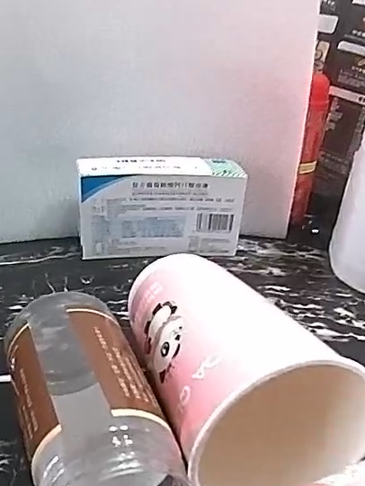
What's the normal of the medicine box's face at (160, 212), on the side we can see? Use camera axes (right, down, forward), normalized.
[0.21, 0.42, -0.88]
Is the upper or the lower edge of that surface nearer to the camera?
the upper edge
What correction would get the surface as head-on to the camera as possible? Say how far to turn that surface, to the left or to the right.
turn it 11° to the left
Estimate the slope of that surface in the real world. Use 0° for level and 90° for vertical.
88°
